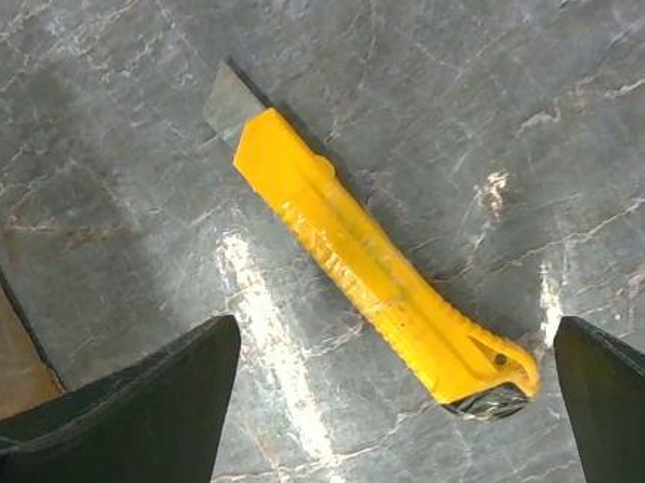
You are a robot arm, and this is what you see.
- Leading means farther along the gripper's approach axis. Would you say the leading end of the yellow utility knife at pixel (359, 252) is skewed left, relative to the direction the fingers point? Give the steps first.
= Ends: upper (207, 76); lower (506, 422)
Axis, lower to upper (right, down, forward): (-0.65, -0.76, 0.08)
Fingers: (0.08, -0.75, 0.66)
Result: Yep
